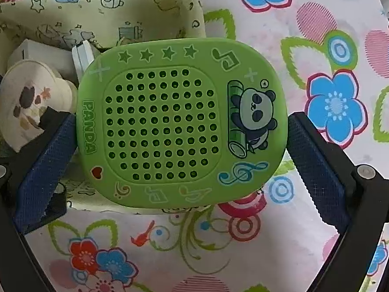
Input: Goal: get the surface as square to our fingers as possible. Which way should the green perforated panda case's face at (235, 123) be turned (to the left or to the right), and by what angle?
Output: turn it right by 2 degrees
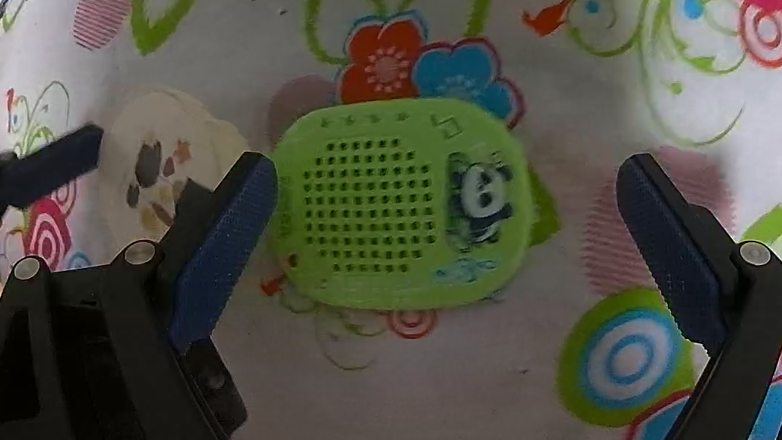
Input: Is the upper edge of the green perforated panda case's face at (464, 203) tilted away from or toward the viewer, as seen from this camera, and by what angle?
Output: toward by 2 degrees
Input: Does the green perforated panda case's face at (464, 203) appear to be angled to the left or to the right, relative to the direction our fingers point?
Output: left
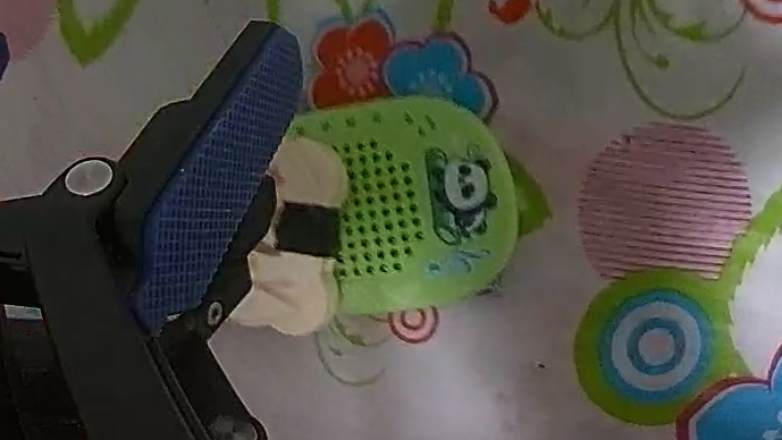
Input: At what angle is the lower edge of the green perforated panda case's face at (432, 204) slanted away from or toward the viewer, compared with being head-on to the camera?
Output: toward by 1 degree
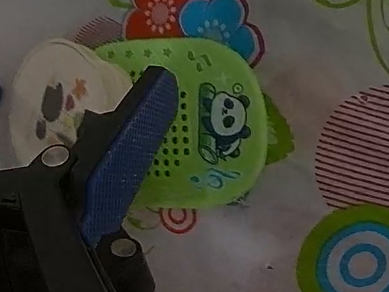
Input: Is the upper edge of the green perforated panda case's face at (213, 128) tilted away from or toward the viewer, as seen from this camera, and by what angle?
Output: 0 degrees
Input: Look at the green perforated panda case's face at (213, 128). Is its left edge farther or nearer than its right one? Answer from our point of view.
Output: farther
